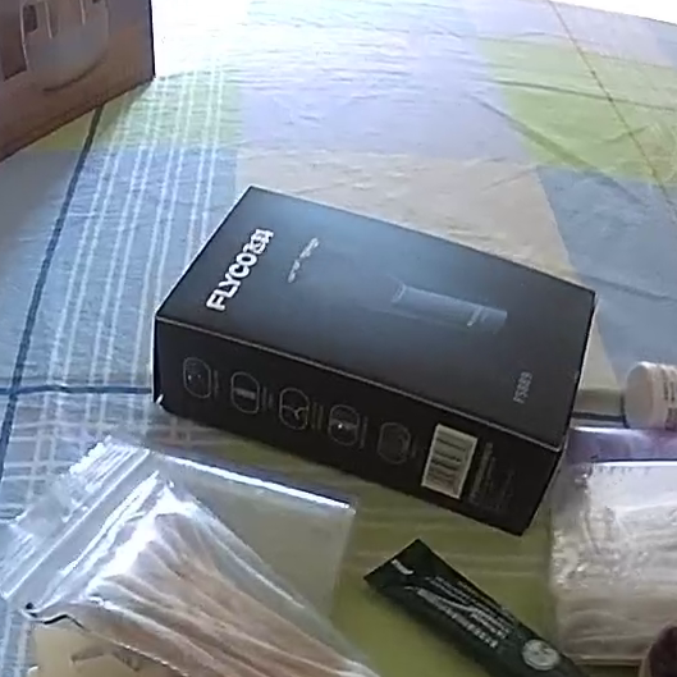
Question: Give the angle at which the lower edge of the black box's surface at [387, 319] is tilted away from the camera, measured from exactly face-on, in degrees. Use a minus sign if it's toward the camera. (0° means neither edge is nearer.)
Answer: -48

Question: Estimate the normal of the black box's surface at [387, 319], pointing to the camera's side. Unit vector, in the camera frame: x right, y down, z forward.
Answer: [0.09, -0.73, -0.68]

